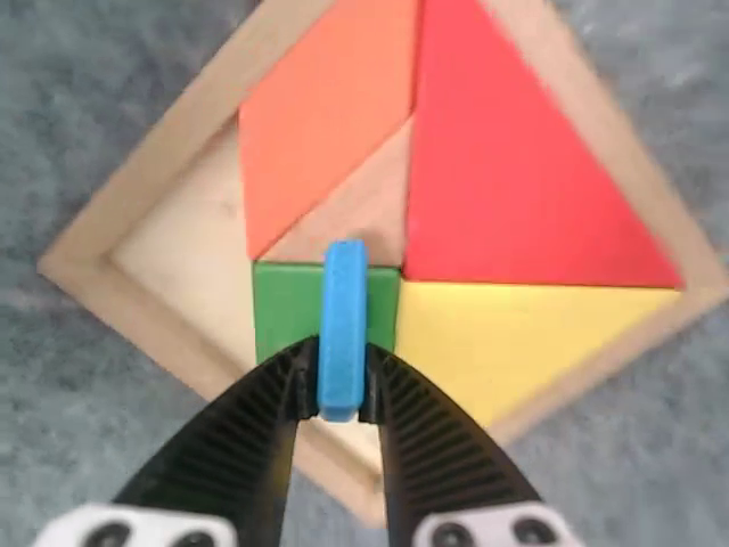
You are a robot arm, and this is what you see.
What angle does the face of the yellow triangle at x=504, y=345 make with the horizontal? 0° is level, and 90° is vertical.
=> 1°
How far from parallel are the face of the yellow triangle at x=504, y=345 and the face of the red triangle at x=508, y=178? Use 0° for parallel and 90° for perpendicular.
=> 1°
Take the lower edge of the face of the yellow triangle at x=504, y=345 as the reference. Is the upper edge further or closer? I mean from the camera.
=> closer
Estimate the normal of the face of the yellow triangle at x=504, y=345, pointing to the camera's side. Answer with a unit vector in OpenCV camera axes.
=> x=-0.02, y=0.41, z=-0.91
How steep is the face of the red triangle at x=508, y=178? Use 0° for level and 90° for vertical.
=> 0°
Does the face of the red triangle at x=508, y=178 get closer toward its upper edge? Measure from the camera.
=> yes
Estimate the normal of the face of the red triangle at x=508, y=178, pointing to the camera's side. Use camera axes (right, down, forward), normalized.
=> x=0.00, y=0.39, z=-0.92
